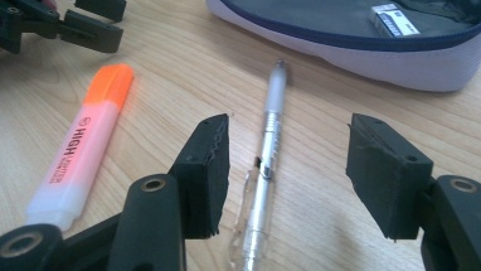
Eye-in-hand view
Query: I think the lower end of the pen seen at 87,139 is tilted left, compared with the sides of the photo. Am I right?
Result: yep
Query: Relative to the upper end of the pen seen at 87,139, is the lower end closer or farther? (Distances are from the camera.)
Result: closer
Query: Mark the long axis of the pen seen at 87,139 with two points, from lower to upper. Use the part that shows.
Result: 47,227 and 121,63
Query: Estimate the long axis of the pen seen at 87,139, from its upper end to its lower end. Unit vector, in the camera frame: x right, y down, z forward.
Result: (0.00, 0.80, -0.60)
